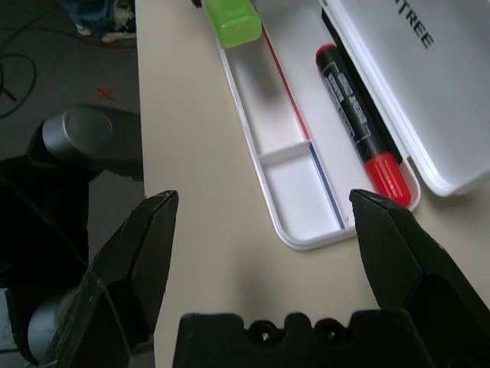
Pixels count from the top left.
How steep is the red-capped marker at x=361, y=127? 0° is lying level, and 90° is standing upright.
1 deg
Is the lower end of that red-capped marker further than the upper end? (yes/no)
no
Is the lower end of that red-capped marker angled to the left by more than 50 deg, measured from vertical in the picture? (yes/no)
no
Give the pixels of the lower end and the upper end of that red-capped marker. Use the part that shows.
x=400, y=208 and x=322, y=46
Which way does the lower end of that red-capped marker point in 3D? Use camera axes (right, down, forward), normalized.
x=0.26, y=0.90, z=-0.35
